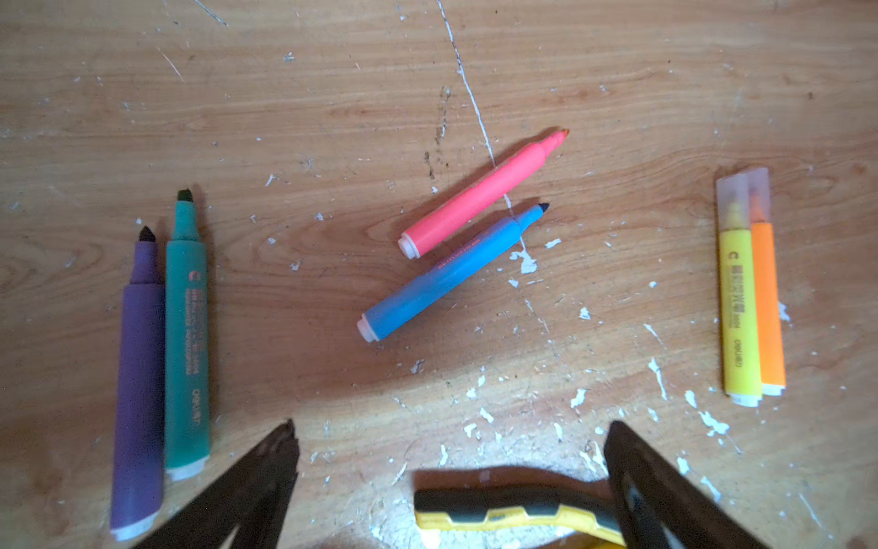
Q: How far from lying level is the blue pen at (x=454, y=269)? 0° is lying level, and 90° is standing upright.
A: 1°
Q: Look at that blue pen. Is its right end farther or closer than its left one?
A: farther
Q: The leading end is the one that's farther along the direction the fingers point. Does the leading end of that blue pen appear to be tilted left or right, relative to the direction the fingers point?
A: right
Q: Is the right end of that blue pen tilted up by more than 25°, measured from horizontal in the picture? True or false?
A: true
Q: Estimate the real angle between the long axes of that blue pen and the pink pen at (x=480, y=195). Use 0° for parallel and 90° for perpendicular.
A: 3°
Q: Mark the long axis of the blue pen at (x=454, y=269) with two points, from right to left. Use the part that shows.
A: (x=548, y=204) and (x=361, y=335)
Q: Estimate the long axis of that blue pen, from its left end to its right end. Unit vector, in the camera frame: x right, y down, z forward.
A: x=0.82, y=-0.54, z=0.19
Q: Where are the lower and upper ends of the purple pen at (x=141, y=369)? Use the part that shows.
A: (x=135, y=536) and (x=145, y=226)
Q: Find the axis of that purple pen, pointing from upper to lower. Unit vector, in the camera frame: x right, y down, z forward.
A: x=0.12, y=0.99, z=-0.12
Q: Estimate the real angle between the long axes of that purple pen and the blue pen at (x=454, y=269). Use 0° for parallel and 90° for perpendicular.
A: 63°
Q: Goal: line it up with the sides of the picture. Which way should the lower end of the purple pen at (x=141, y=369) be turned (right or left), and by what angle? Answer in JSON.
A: {"turn": "right", "degrees": 2}
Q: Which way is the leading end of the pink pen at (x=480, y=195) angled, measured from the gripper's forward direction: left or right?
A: right
